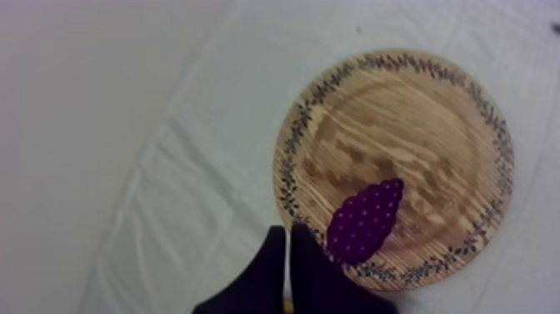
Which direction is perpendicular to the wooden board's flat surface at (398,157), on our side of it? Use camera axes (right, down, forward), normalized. (-0.39, -0.25, -0.89)
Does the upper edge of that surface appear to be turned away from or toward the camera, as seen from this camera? away from the camera
